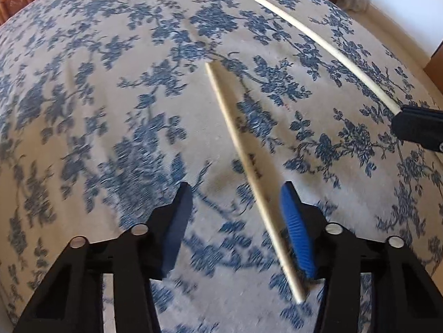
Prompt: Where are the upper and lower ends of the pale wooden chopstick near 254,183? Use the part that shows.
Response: 207,62 and 301,302

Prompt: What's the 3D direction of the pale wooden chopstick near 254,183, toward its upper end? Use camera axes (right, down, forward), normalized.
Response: x=-0.31, y=-0.90, z=0.32

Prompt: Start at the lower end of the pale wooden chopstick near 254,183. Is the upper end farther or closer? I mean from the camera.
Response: Farther.

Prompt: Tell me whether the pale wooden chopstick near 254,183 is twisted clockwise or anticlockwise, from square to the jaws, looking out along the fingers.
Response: Anticlockwise.

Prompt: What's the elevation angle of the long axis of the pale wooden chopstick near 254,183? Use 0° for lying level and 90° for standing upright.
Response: 0 degrees.

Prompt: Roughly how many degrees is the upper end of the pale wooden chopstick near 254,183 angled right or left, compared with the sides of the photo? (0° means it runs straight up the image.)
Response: Left by 22 degrees.

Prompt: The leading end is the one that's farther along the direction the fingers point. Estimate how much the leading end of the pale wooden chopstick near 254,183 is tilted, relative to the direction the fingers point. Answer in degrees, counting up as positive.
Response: 47

